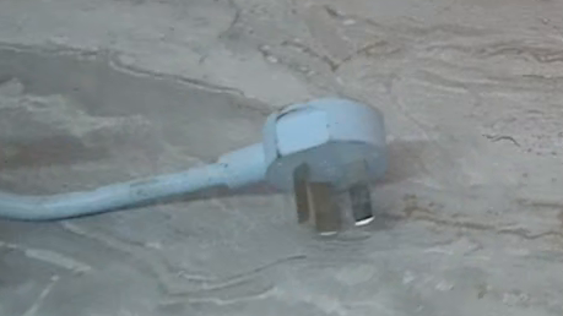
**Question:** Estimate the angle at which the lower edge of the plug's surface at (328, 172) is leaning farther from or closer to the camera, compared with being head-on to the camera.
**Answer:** 32° farther.

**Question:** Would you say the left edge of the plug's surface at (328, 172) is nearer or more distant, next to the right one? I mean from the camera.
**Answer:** More distant.

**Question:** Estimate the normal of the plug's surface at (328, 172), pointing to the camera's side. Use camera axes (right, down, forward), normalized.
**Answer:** x=-0.17, y=0.51, z=-0.84

